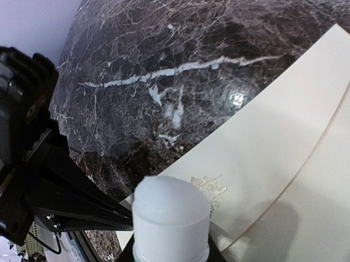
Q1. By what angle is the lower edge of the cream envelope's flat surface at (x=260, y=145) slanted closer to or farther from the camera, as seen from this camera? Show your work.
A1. Normal (right, down, forward): x=-0.66, y=-0.09, z=-0.74
Result: 1° closer

